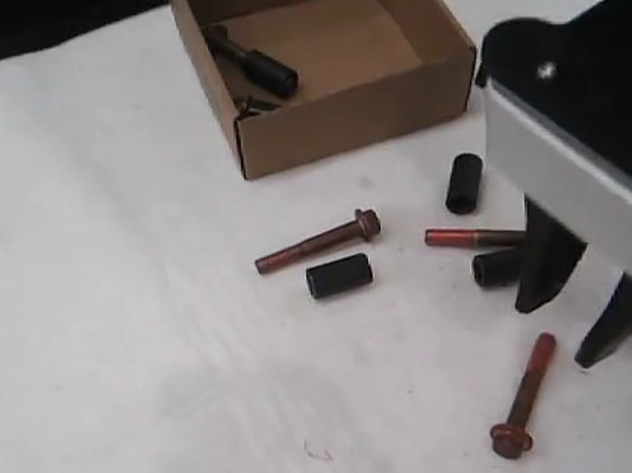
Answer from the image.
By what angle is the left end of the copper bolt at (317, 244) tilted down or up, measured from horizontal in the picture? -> 22 degrees down.
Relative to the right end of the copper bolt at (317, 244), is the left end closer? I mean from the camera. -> Yes.
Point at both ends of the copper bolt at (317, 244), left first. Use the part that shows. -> (256, 268) and (379, 219)
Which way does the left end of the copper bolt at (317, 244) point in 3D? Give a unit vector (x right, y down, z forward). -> x=-0.92, y=0.37, z=-0.14
